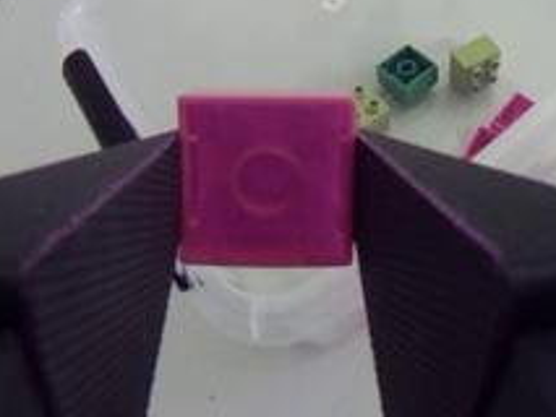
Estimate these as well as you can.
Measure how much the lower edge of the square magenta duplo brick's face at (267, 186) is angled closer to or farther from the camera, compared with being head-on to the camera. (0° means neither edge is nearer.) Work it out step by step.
Normal (right, down, forward): [-0.02, 0.26, -0.96]
Result: 13 degrees farther

